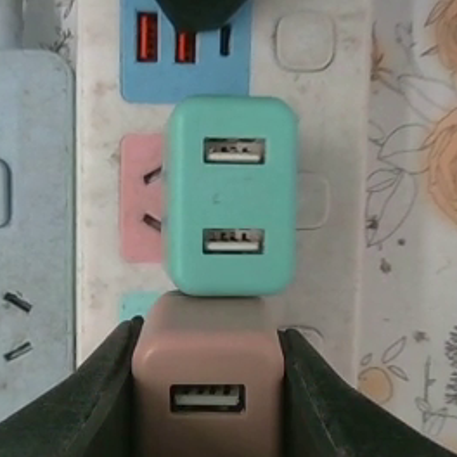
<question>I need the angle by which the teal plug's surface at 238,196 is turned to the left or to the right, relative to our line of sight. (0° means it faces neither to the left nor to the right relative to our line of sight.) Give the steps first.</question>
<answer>Normal (right, down, forward): x=0.06, y=0.05, z=-1.00
Result: right by 4 deg</answer>
